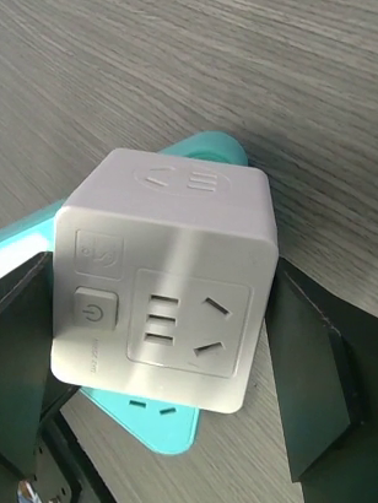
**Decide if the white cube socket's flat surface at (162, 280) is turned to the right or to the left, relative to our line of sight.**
To the left

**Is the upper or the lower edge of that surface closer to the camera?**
The upper edge

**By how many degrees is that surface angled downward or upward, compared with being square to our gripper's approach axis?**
32 degrees upward

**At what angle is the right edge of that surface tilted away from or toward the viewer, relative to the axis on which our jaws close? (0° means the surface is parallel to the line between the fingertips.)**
7 degrees toward the viewer

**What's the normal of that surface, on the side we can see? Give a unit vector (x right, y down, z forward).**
[-0.08, 0.39, -0.92]

